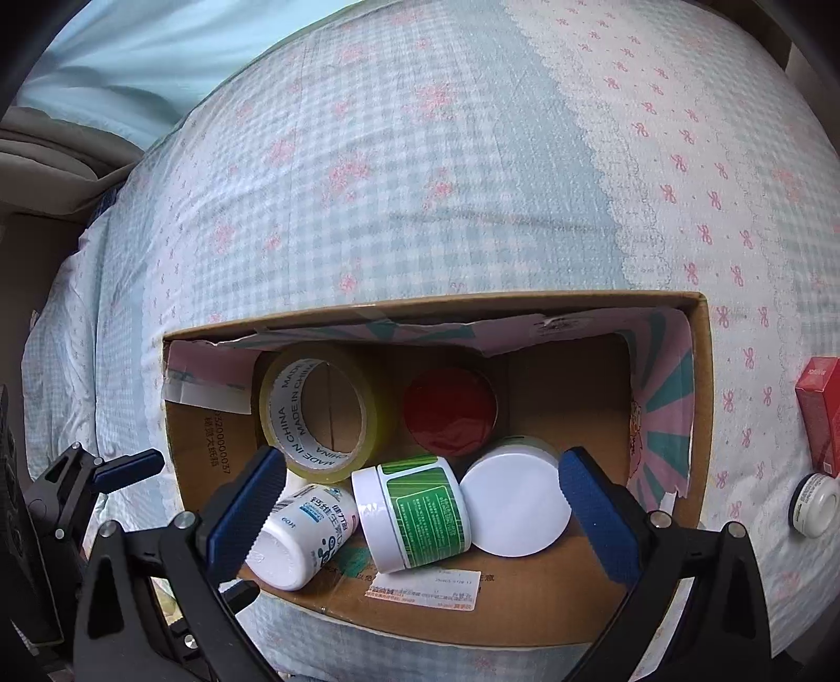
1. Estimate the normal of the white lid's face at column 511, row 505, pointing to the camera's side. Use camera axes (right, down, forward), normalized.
x=-0.33, y=-0.06, z=-0.94
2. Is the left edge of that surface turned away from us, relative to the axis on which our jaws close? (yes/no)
Yes.
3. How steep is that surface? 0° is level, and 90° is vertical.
1 degree.
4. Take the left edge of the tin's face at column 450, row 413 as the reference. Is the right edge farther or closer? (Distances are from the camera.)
Closer.
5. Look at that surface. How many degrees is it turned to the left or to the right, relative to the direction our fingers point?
19 degrees left.
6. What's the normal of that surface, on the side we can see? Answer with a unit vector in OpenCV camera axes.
x=-0.32, y=-0.07, z=-0.95
